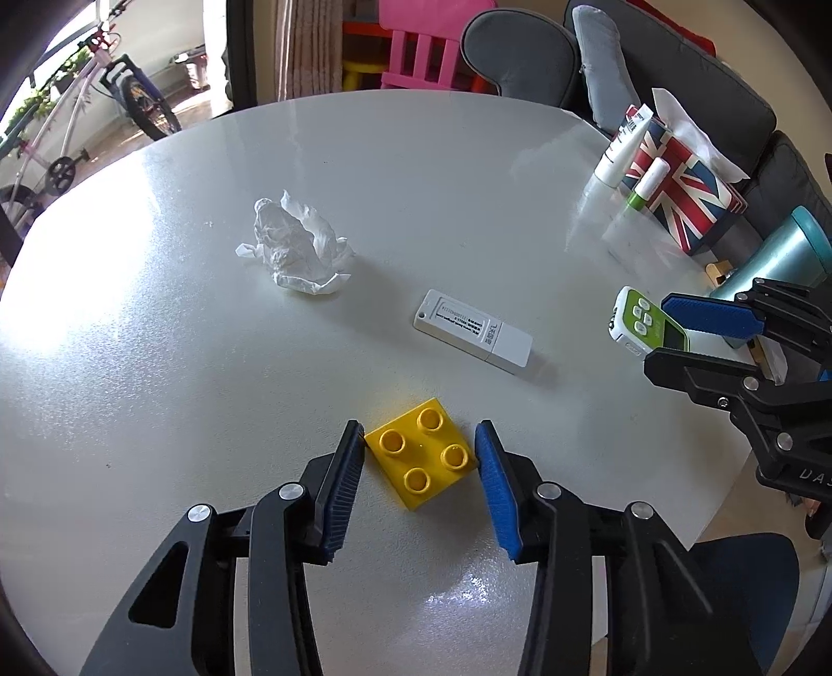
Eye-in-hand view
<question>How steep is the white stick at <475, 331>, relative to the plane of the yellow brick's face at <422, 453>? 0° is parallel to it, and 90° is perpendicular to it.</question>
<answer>7 deg</answer>
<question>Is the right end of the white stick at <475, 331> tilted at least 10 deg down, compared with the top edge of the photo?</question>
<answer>yep</answer>
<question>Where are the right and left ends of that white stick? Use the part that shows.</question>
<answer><531, 360> and <419, 304></answer>
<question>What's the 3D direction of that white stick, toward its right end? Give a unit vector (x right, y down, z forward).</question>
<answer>x=0.89, y=0.44, z=-0.09</answer>
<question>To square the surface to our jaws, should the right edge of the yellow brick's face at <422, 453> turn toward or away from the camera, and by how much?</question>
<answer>turn it toward the camera by 1 deg</answer>
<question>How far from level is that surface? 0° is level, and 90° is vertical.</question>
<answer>7 deg</answer>
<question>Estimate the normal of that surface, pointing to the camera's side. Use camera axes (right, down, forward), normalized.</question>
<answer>x=0.01, y=-0.48, z=-0.88</answer>
